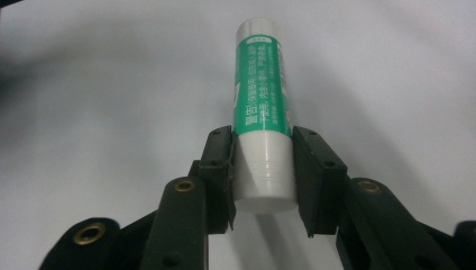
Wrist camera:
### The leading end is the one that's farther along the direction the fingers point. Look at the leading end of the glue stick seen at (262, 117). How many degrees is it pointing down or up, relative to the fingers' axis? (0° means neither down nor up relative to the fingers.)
43° up

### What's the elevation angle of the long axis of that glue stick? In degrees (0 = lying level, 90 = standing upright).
0°

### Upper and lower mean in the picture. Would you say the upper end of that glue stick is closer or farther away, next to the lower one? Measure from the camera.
farther away

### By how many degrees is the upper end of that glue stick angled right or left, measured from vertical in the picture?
2° left

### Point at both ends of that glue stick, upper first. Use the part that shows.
(257, 18) and (266, 213)

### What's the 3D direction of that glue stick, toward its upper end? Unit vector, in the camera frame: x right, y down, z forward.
(0.01, -0.87, 0.49)

